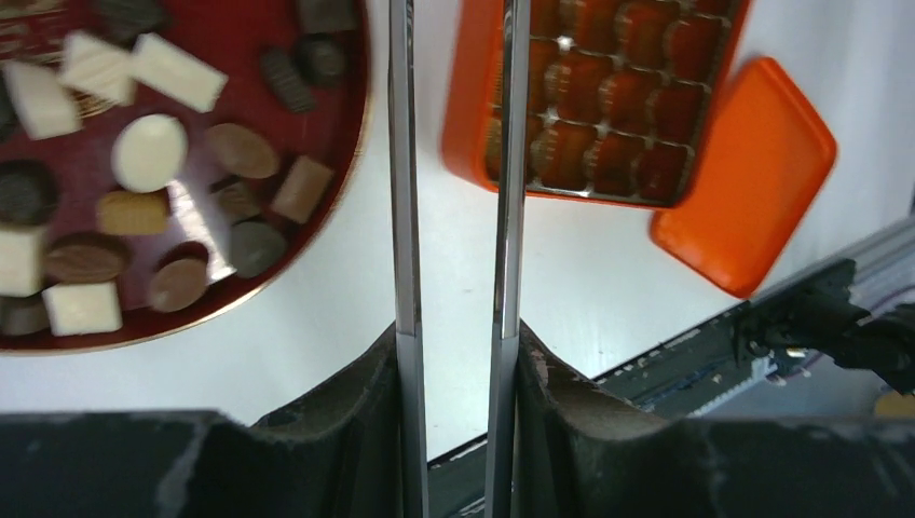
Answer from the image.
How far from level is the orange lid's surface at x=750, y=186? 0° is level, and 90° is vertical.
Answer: 1°
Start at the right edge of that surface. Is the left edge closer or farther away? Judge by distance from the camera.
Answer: closer
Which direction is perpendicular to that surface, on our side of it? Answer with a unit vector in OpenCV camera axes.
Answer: [0.39, 0.35, -0.85]
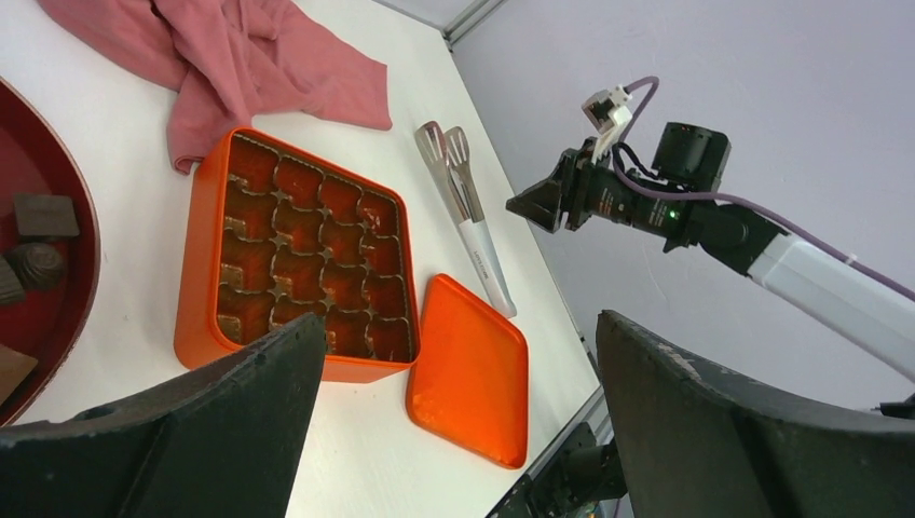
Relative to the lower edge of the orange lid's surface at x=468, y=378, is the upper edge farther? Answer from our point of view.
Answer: yes
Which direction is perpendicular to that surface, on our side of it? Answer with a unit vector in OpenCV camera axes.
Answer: [0.73, -0.37, -0.57]
